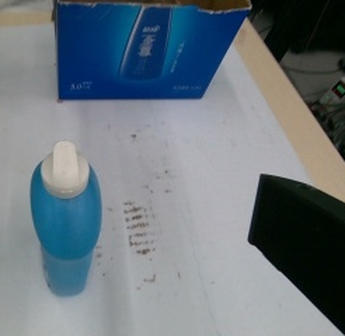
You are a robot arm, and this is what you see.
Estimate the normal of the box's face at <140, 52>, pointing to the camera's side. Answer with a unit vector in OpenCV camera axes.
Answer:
x=0.21, y=0.84, z=-0.50
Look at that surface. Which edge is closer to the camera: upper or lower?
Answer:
Upper.
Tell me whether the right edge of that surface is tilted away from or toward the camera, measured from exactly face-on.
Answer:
Away.
